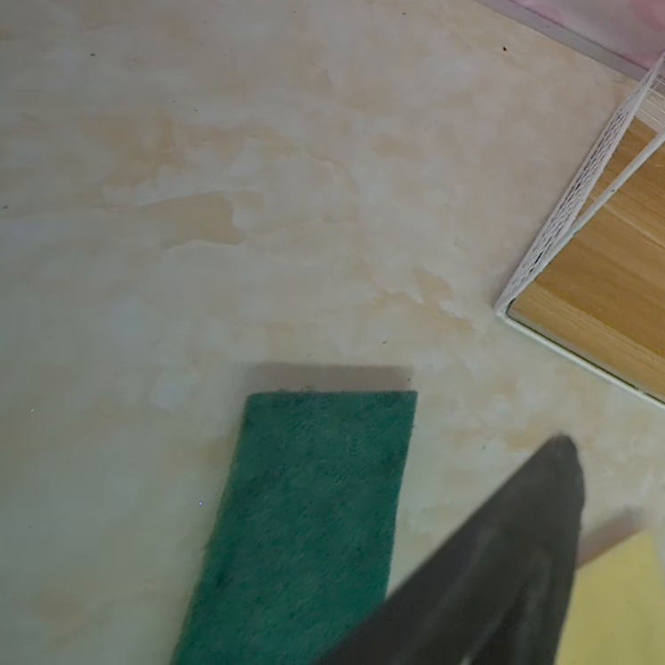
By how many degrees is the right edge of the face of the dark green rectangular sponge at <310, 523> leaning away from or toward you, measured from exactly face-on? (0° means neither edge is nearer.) 8 deg away
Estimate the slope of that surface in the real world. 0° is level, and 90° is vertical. 1 deg
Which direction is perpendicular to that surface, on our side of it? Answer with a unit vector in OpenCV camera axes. x=0.14, y=-0.29, z=-0.94
